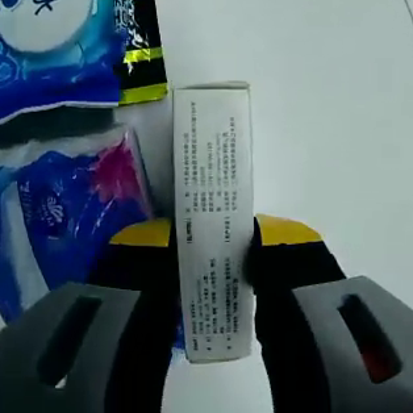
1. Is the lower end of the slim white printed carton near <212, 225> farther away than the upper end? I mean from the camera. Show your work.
Ends: lower <214, 363>; upper <210, 83>
Axis, upper to lower (right, down, forward): x=0.01, y=1.00, z=0.09
Result: yes
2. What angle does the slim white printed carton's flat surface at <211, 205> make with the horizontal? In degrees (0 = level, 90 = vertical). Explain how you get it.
Normal (right, down, forward): x=0.05, y=0.08, z=-1.00
Up: x=0.14, y=0.22, z=-0.97
Result: 10 deg
